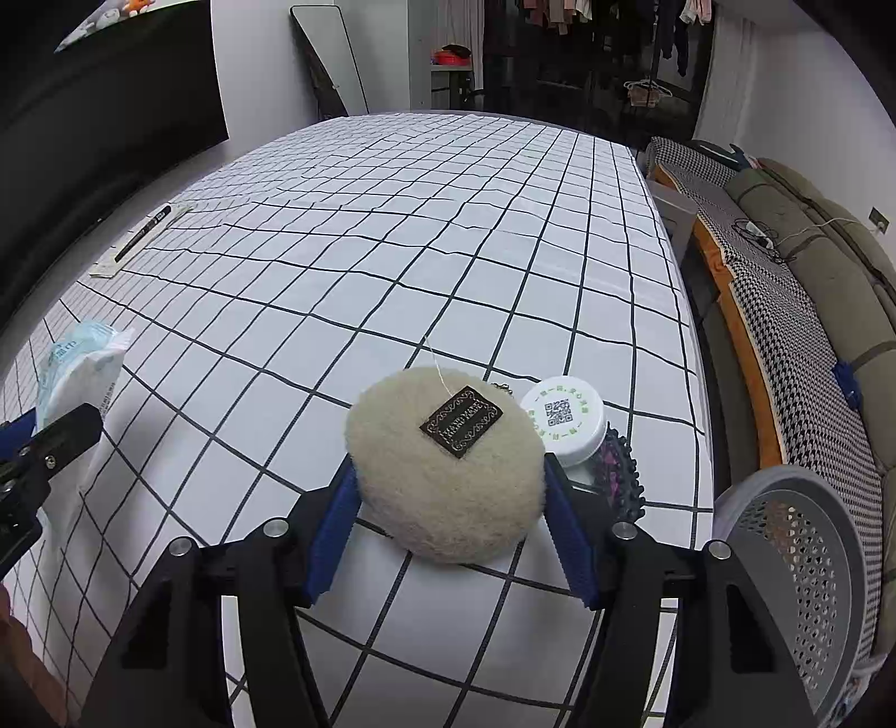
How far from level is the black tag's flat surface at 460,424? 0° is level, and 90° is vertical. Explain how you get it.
Normal (right, down, forward): x=0.12, y=-0.62, z=-0.77
Up: x=0.00, y=-0.64, z=-0.76
Result: 7°
